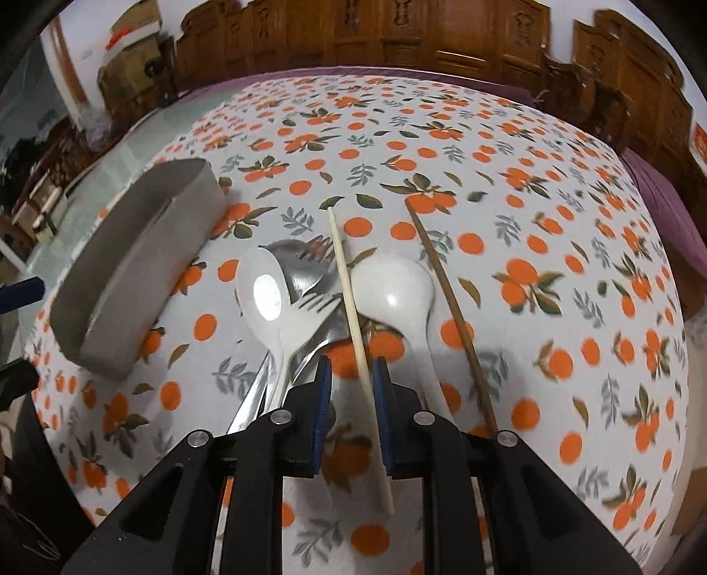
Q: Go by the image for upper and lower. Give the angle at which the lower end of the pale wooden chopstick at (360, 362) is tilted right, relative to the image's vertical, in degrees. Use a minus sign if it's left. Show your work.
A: Ends: lower (390, 514); upper (331, 207)
Result: 11
